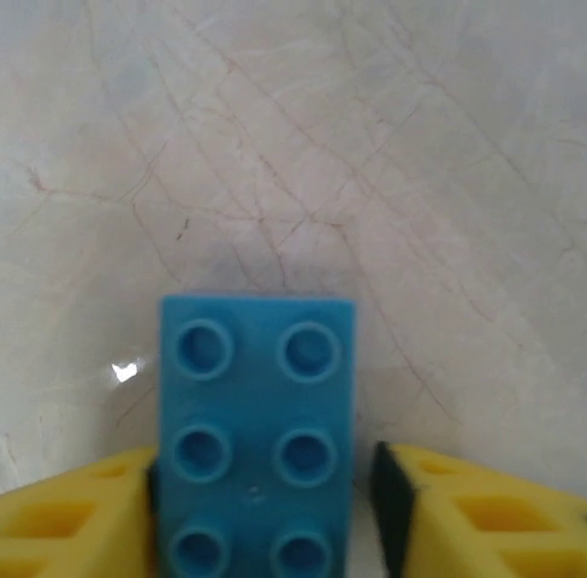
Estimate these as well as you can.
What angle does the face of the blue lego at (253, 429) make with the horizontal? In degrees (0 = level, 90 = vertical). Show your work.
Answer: Normal (right, down, forward): x=0.04, y=0.03, z=-1.00
Up: x=0.02, y=0.05, z=-1.00
Result: 2°
